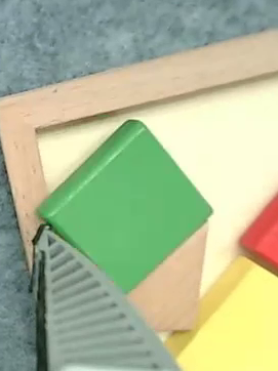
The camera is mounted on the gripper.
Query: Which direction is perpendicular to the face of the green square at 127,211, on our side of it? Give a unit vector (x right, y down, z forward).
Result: [0.48, 0.18, -0.86]
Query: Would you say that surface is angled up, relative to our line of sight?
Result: No
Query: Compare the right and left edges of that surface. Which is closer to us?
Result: Left
